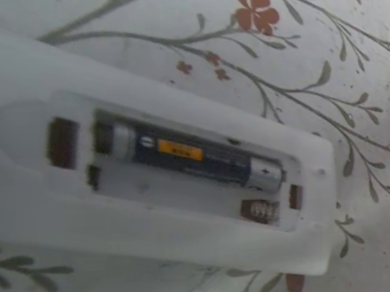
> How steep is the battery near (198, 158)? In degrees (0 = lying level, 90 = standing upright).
1°
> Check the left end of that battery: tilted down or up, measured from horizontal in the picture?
up
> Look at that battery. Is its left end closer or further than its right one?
closer
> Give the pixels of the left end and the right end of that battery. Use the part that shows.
(94, 131) and (283, 179)
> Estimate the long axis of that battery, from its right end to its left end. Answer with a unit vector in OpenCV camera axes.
(-0.95, -0.20, -0.24)
